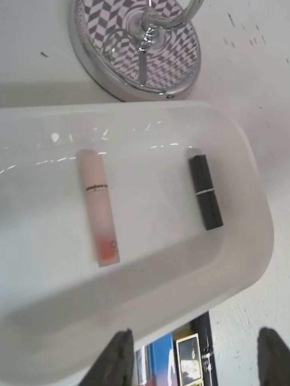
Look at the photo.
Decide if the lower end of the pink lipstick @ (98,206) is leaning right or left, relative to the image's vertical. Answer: right
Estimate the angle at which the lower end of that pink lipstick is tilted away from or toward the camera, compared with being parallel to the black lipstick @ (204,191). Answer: 7 degrees toward
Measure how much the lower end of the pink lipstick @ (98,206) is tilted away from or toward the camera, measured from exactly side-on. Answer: 11 degrees toward
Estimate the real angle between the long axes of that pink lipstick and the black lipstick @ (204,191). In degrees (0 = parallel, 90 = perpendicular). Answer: 8 degrees
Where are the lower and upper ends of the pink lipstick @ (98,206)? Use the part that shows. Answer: (108,265) and (89,148)
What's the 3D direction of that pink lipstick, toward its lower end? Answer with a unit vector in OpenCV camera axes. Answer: (0.20, 0.96, -0.19)
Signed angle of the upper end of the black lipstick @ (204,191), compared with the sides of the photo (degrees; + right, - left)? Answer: -15
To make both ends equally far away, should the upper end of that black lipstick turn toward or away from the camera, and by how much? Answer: turn it 1 degree toward the camera
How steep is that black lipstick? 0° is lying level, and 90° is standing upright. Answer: 3 degrees
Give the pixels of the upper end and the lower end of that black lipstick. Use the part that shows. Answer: (195,154) and (214,228)
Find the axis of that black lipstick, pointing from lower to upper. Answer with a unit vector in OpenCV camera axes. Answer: (-0.25, -0.97, 0.06)
